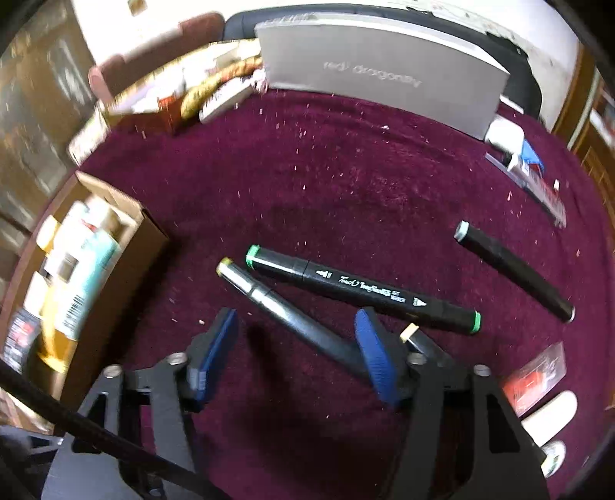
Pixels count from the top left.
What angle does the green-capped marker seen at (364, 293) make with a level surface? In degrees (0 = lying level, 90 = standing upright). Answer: 2°.
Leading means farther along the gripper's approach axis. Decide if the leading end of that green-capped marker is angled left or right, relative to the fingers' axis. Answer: Left.
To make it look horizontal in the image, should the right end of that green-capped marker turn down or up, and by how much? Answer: Turn it 17° up.
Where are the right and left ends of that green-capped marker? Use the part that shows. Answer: (480, 327) and (245, 255)
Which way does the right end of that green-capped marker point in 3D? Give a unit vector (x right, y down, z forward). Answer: x=0.94, y=0.28, z=-0.18
